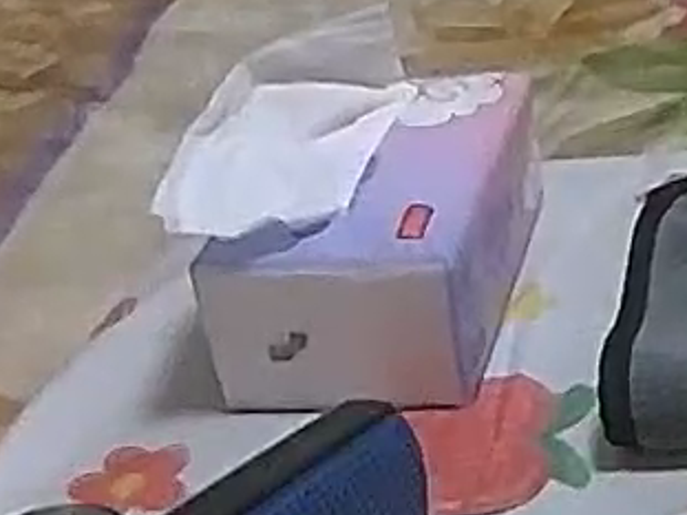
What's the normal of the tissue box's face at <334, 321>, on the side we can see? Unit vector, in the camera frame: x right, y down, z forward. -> (-0.27, 0.45, -0.85)
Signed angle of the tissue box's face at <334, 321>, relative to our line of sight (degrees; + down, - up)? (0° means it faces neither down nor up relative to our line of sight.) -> 30
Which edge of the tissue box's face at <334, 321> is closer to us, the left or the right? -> the right edge
